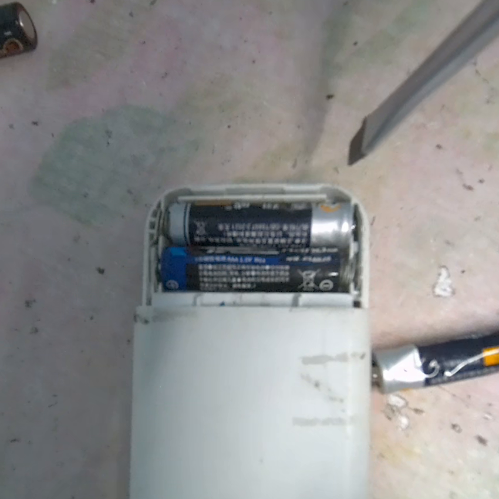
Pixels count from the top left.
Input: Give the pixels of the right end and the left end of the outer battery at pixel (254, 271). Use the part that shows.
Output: (350, 272) and (160, 270)
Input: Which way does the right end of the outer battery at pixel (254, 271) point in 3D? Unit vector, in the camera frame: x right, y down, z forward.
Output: x=1.00, y=0.01, z=-0.05
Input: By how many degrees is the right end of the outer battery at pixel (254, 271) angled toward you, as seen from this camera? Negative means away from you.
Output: 2
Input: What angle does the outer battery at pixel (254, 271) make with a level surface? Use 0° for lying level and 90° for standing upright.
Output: 4°
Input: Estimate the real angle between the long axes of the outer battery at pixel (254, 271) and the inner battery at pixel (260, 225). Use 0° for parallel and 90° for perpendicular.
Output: 0°
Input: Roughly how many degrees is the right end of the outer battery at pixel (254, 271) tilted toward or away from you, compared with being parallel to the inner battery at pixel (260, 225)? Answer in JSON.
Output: {"direction": "none", "degrees": 0}
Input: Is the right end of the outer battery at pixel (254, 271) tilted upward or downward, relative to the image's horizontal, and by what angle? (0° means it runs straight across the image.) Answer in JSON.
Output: {"direction": "down", "degrees": 1}
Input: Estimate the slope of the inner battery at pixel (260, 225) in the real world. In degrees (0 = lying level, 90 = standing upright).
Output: 4°
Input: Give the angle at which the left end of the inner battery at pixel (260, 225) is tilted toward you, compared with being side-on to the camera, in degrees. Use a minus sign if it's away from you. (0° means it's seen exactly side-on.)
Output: -1
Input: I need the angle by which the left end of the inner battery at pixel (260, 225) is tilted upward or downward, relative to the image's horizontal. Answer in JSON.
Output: {"direction": "none", "degrees": 0}
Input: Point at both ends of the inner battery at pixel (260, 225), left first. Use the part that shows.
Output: (167, 225) and (354, 225)
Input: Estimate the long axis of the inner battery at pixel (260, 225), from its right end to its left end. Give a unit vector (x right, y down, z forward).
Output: x=-1.00, y=-0.01, z=0.05
